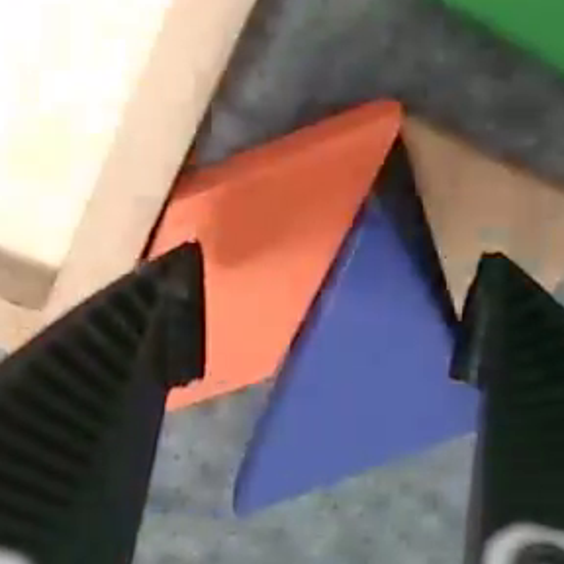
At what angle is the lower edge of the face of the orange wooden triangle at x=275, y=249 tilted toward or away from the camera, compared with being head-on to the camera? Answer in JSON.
{"direction": "away", "degrees": 35}
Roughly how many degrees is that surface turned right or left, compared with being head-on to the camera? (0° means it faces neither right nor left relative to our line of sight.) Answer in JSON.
{"direction": "none", "degrees": 0}
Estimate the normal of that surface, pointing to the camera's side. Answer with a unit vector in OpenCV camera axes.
x=0.01, y=0.60, z=-0.80
